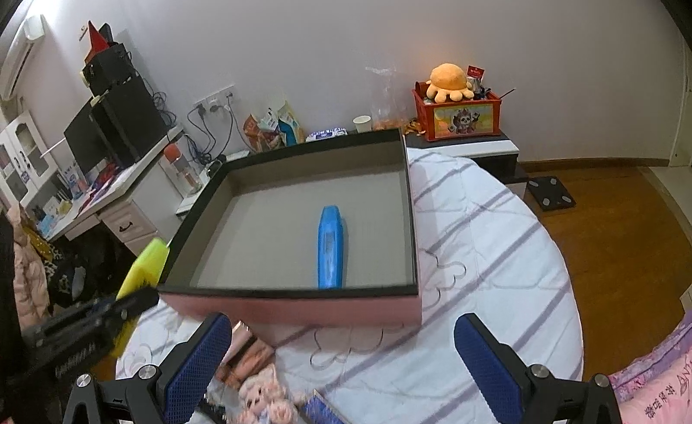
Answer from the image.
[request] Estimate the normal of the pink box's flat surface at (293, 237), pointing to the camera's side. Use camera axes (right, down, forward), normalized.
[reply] (-0.23, -0.72, -0.66)
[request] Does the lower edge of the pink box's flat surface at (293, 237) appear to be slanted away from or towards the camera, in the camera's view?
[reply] towards
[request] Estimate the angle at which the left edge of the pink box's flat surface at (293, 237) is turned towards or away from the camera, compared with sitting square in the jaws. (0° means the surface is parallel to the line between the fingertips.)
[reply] 14 degrees away
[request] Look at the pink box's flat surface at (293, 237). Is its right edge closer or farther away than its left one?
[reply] closer
